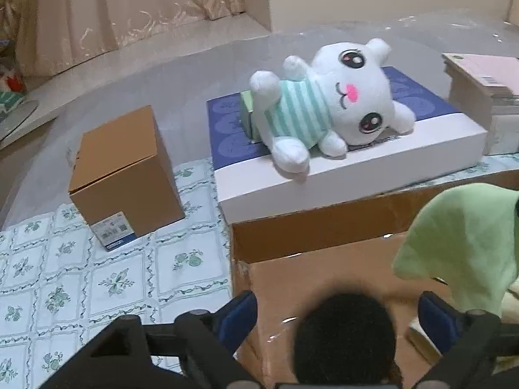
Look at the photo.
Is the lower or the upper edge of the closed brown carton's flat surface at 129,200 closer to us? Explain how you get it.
Normal (right, down, forward): (0.36, 0.53, -0.77)
Result: Upper.

